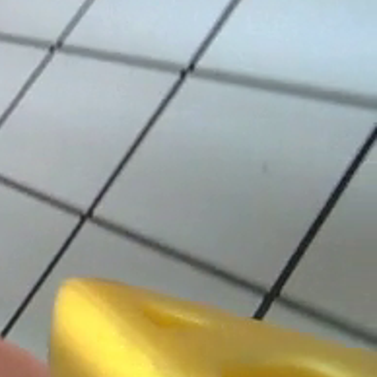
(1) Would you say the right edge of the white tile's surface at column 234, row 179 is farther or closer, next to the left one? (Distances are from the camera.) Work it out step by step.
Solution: Normal (right, down, forward): x=-0.39, y=-0.53, z=-0.75
Result: closer
